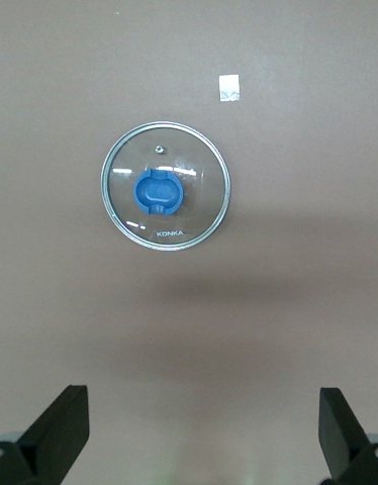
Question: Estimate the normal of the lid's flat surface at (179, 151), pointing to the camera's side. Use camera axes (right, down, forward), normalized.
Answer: (-0.12, 0.25, -0.96)

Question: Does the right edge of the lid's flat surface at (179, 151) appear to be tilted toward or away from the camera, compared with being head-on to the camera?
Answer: toward

